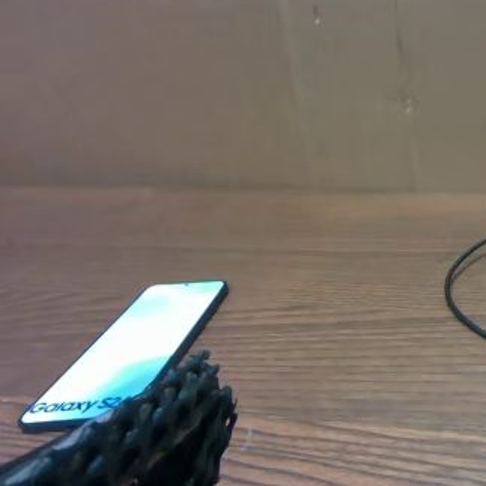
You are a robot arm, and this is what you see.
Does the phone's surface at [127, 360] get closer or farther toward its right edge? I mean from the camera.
closer
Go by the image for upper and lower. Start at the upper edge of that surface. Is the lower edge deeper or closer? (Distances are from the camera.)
closer
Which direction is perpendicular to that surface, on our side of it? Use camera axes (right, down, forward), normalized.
[-0.25, -0.87, -0.43]
